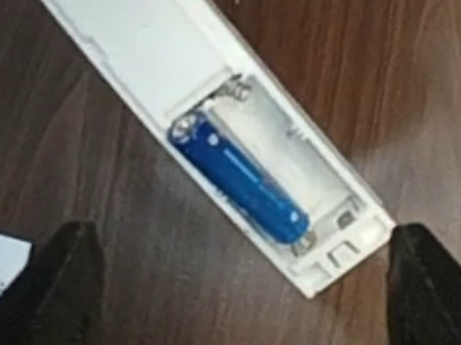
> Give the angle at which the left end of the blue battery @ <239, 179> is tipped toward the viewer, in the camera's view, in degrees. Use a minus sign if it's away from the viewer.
19
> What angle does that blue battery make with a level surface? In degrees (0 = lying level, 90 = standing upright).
34 degrees.
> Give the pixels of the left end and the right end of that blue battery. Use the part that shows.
<179, 119> and <300, 238>
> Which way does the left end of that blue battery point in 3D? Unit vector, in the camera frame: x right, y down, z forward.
x=-0.67, y=-0.68, z=-0.30
